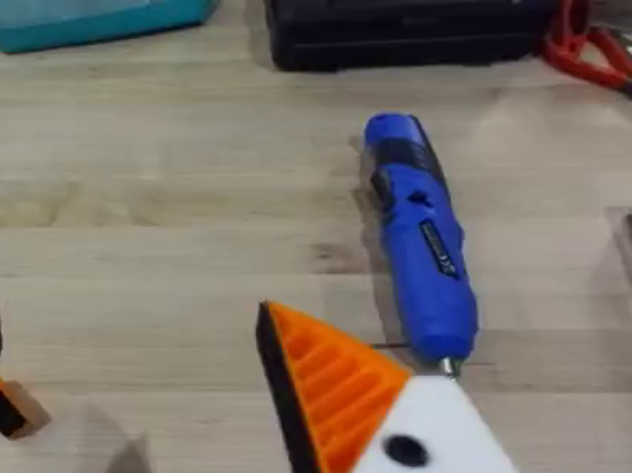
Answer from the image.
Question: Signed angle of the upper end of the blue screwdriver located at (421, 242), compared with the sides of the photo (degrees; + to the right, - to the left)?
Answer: -14

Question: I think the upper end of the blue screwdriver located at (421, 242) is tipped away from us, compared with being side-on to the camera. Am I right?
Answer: yes

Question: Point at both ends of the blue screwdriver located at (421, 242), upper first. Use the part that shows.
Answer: (389, 111) and (453, 376)

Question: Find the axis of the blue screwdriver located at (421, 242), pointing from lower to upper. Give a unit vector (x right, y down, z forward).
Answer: x=-0.13, y=-0.84, z=0.53

